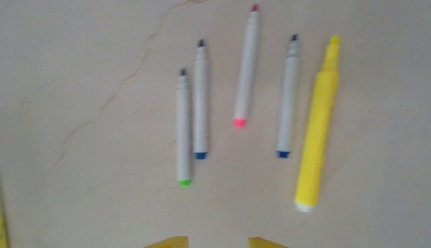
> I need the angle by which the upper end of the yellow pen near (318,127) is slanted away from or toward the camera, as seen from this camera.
4° away from the camera
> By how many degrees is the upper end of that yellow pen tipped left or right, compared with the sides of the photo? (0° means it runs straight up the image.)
11° right
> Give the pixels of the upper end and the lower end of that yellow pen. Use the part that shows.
(335,35) and (302,211)
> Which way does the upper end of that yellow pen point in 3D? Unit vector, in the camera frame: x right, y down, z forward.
x=0.16, y=-0.99, z=0.02
